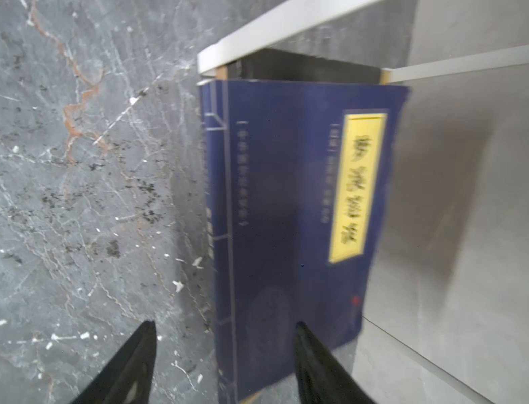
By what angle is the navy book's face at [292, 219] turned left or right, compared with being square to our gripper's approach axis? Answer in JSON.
{"direction": "right", "degrees": 25}

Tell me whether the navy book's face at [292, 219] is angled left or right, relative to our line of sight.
Right.

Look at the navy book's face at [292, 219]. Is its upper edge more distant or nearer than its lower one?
Nearer.

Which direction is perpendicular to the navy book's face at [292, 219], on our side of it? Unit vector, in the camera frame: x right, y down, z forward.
(0.57, 0.25, -0.78)

